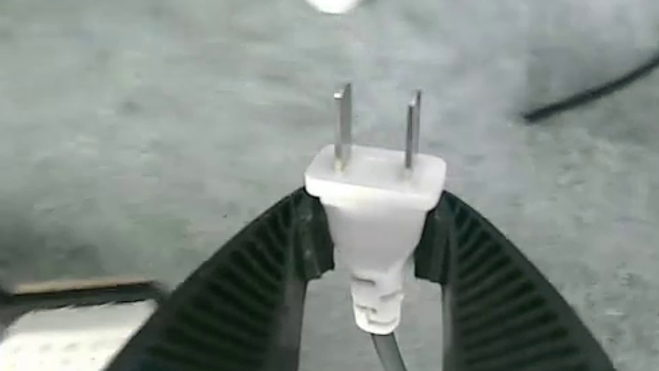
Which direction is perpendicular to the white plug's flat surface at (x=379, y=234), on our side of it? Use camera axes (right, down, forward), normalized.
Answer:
[-0.20, 0.53, -0.83]
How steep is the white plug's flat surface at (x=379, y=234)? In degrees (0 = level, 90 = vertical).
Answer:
7°.
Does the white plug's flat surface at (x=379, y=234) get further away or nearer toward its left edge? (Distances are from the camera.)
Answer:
Further away.
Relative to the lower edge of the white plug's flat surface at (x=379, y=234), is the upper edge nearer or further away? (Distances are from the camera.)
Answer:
Nearer.
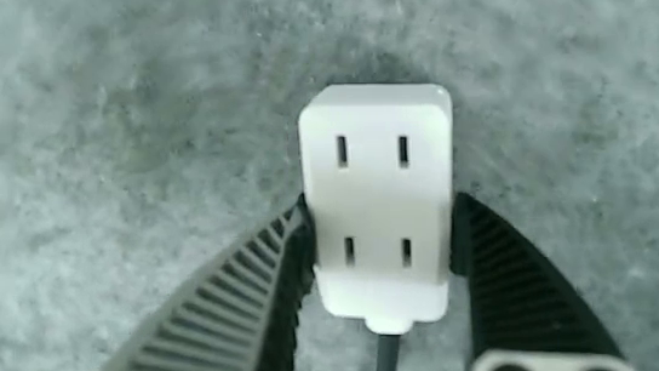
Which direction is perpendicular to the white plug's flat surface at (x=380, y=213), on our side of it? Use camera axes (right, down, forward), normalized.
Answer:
[-0.24, 0.45, -0.86]
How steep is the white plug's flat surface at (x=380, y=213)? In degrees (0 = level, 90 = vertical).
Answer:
2°.
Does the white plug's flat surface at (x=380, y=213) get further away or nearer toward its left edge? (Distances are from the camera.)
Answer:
Further away.
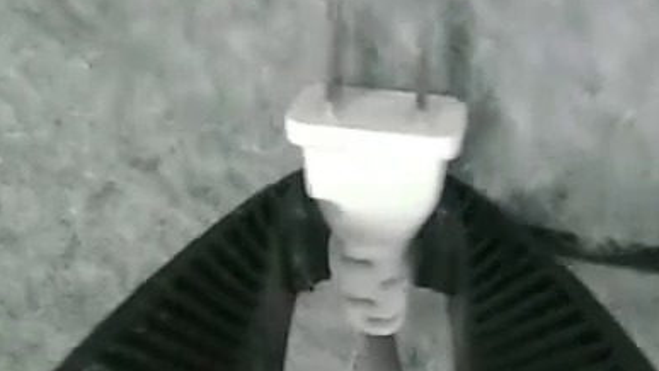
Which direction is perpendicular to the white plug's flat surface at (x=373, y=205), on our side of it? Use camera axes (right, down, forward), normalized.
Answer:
[-0.23, 0.62, -0.75]
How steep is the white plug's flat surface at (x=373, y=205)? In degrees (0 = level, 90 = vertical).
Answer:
3°.
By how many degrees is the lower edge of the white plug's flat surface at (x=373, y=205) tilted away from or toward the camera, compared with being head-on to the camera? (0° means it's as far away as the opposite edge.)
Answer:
41° away from the camera.
